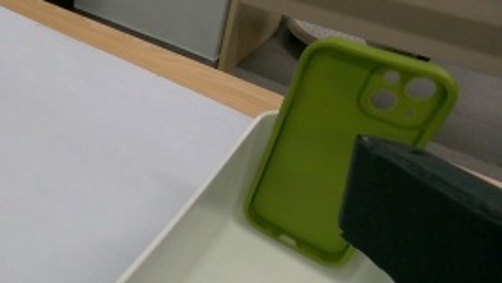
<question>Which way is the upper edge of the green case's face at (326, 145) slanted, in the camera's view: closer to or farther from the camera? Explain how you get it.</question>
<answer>Normal (right, down, forward): [-0.33, 0.45, -0.83]
Result: Closer</answer>
